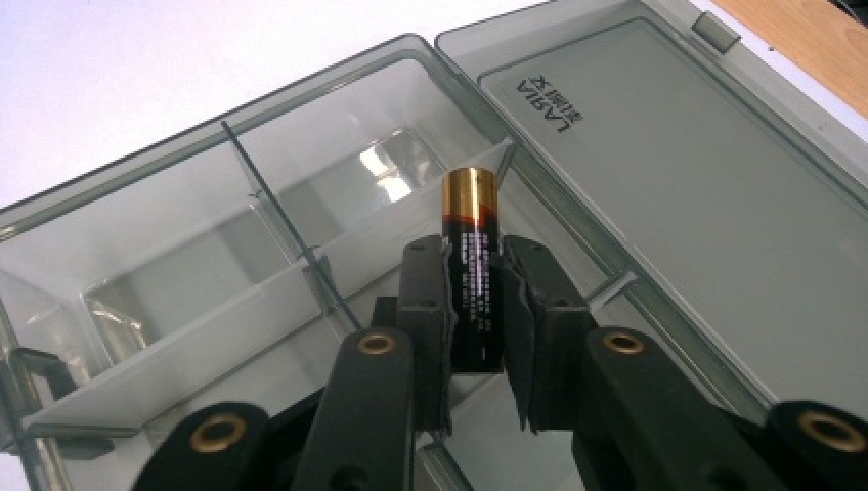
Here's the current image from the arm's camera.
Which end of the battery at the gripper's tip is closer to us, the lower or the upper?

The lower end.

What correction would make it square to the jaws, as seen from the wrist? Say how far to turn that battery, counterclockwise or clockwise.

Turn it clockwise by 5 degrees.

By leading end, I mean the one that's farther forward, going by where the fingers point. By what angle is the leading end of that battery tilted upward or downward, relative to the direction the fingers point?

Upward by 60 degrees.

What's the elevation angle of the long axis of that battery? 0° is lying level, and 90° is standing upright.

12 degrees.

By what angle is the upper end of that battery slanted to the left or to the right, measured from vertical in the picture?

To the left by 5 degrees.

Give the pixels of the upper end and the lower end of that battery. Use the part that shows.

<464, 168> and <481, 371>

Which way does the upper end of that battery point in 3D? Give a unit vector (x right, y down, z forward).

(-0.07, -0.98, 0.20)

